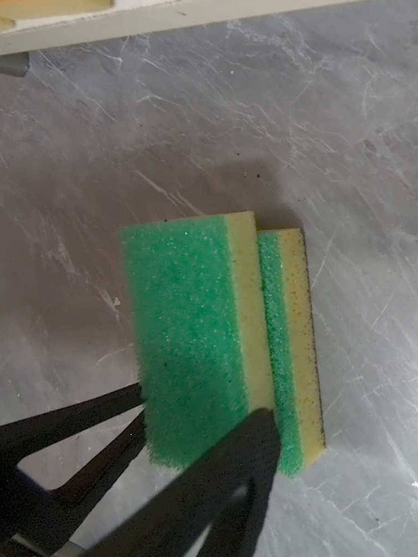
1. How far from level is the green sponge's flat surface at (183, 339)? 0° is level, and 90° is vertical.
4°
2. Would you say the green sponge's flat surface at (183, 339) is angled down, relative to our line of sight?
yes
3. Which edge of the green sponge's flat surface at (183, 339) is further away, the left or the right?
the left edge
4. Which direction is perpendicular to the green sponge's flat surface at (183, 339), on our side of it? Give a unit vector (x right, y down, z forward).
(-0.78, 0.17, -0.60)
